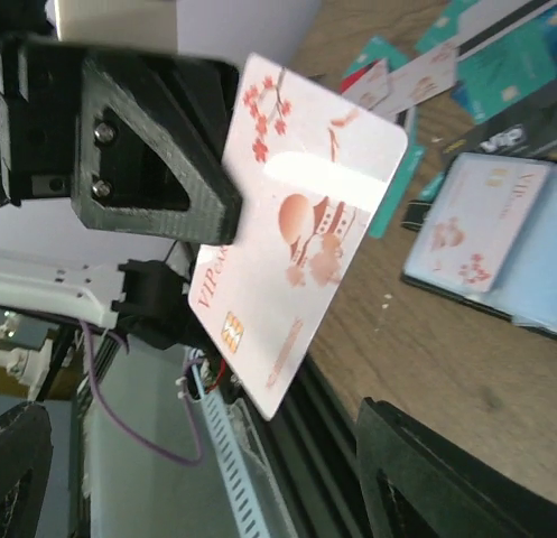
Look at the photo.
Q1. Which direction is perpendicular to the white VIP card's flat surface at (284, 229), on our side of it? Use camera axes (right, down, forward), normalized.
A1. x=-0.74, y=0.13, z=-0.66

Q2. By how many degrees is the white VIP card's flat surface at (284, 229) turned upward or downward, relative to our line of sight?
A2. downward by 6 deg

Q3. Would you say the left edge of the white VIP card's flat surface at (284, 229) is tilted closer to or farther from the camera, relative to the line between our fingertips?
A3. farther from the camera

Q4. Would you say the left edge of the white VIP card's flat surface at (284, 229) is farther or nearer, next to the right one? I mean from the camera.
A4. farther

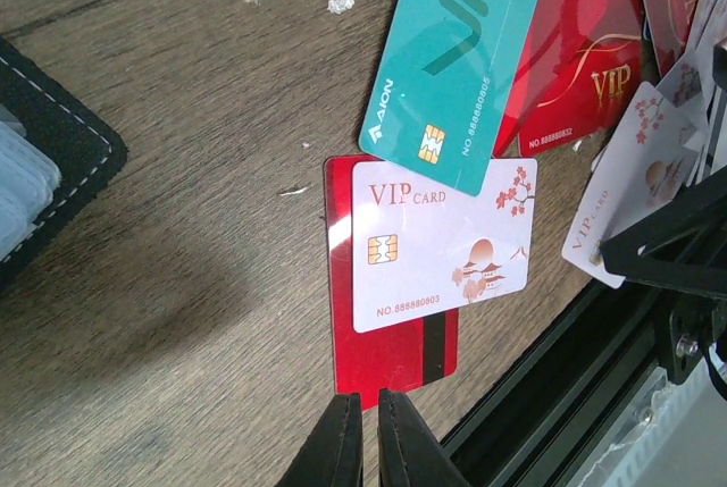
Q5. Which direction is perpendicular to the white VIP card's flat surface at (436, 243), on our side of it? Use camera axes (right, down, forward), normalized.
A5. x=0.54, y=0.19, z=-0.82

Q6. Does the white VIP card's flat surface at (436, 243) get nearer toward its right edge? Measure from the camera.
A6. nope

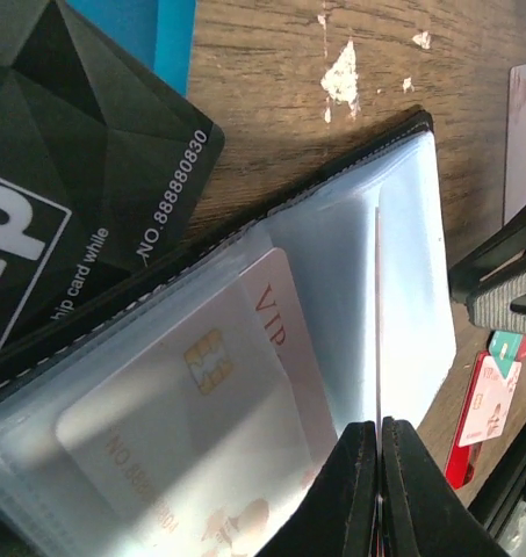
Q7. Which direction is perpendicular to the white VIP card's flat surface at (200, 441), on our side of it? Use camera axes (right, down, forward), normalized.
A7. x=0.70, y=0.16, z=-0.69

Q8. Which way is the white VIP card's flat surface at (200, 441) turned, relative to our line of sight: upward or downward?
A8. downward

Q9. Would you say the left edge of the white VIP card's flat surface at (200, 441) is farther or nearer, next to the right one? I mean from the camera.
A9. nearer

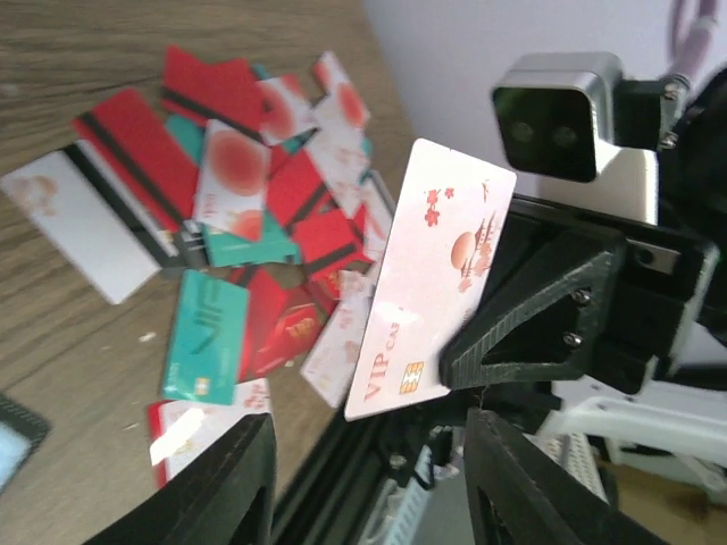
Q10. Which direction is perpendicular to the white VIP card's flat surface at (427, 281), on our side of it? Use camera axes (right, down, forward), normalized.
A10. x=0.65, y=0.33, z=-0.68

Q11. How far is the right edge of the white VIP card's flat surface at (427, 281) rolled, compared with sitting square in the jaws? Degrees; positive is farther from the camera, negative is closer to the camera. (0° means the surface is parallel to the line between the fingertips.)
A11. 41

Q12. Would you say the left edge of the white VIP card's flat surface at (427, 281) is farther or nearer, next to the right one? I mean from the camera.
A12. nearer

